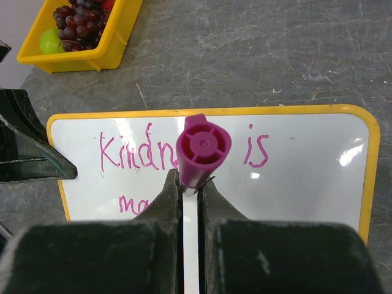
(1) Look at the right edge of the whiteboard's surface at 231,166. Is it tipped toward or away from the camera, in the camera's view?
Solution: toward
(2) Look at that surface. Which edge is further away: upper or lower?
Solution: lower
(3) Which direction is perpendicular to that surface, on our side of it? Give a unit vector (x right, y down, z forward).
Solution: x=-0.39, y=0.25, z=-0.89
